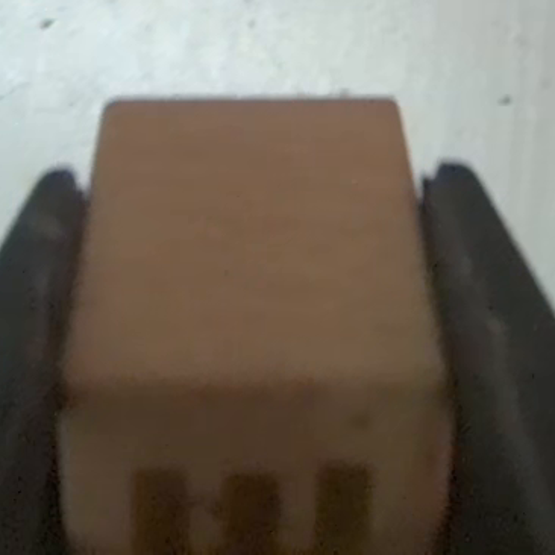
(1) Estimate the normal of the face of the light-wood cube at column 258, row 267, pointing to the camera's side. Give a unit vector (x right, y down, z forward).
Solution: x=-0.02, y=-0.64, z=-0.77
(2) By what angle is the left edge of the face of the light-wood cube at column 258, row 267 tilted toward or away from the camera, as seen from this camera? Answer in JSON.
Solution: {"direction": "away", "degrees": 2}
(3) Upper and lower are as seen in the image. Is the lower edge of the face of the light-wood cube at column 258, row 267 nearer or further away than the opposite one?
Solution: nearer
